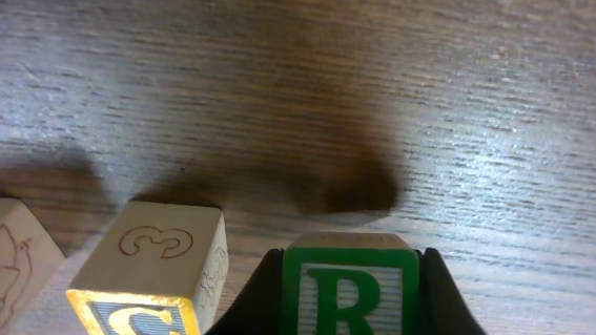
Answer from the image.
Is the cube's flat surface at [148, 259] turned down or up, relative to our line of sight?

up

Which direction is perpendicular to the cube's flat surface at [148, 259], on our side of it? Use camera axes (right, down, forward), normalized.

(0.05, -0.77, -0.64)

